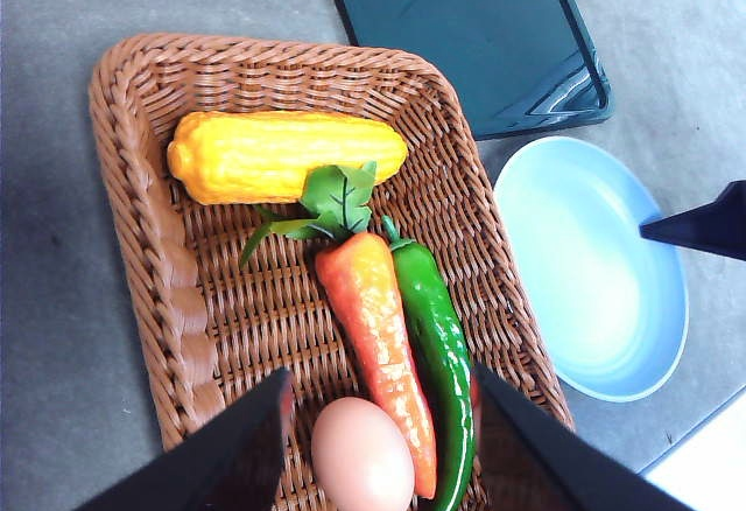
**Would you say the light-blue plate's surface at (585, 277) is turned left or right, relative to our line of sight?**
right

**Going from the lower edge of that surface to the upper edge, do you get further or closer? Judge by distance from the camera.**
further

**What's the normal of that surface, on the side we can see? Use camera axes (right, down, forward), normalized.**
x=0.46, y=-0.27, z=-0.84

